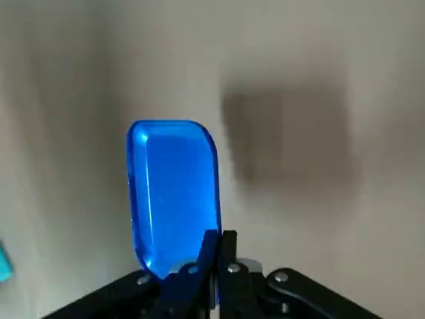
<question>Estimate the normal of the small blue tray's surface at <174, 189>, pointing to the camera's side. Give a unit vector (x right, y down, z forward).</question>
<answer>(-0.18, 0.20, -0.96)</answer>
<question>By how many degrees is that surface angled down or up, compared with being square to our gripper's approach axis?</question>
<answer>down by 1°</answer>
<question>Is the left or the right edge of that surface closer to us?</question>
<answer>the right edge</answer>
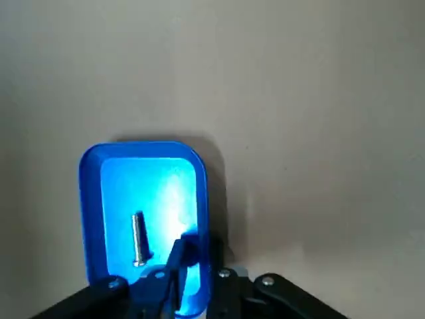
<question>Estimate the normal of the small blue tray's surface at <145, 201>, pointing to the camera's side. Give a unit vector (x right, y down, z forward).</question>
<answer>(-0.22, 0.08, -0.97)</answer>
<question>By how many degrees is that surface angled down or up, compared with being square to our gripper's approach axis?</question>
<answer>up by 2°</answer>
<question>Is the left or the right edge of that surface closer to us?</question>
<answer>the right edge</answer>
